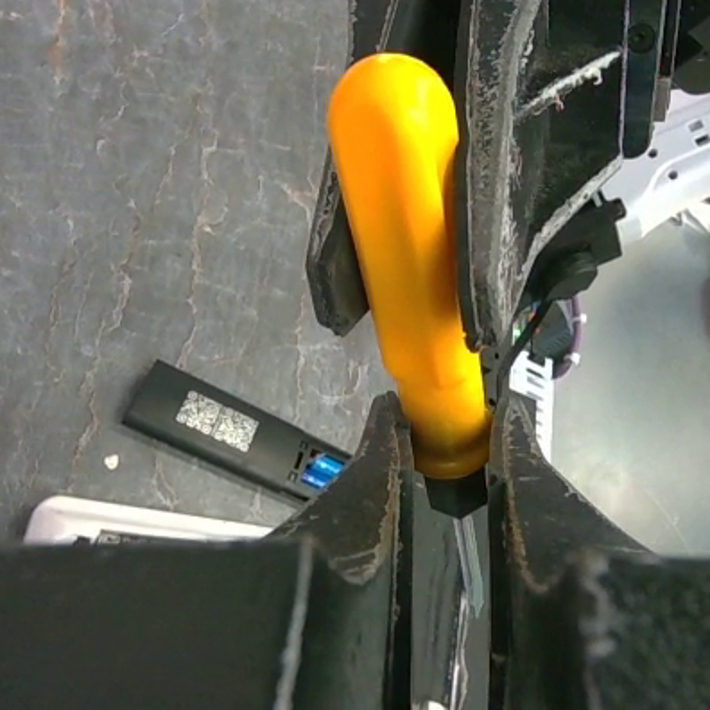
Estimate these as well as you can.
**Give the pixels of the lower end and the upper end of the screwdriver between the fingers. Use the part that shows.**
(479, 613) and (376, 55)

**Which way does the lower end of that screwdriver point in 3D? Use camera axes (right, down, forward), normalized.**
[0.21, 0.79, 0.57]

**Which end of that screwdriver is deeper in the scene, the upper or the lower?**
Lower.

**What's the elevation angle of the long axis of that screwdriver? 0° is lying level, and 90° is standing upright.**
43 deg.

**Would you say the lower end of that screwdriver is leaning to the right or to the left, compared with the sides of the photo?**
Right.

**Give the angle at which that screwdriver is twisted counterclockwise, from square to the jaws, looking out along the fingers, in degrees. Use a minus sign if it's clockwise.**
7

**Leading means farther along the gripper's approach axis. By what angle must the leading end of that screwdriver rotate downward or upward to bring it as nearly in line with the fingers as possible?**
Turn it 75 deg down.

